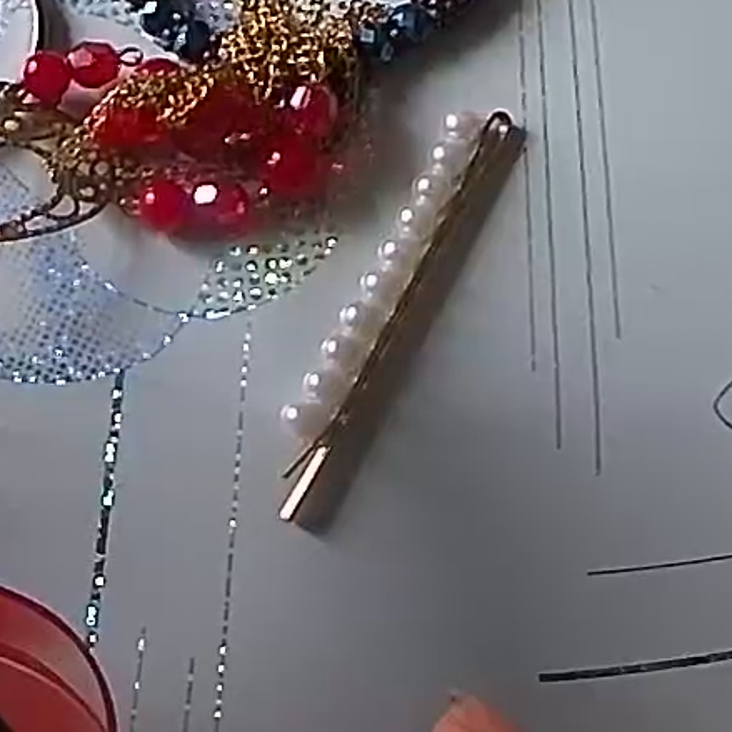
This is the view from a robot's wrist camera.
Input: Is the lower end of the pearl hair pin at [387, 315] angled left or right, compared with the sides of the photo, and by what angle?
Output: Left by 27 degrees
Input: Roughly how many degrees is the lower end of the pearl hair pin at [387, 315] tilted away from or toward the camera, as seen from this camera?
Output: Toward by 13 degrees
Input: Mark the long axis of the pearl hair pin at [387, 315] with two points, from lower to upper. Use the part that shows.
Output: [277, 516] and [488, 105]
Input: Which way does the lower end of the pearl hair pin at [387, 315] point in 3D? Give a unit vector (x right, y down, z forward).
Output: (-0.42, 0.89, -0.16)
